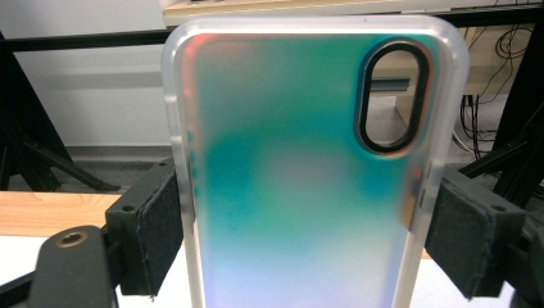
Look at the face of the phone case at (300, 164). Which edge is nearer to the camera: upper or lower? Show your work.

Normal (right, down, forward): (-0.04, 0.36, -0.93)
Result: Upper

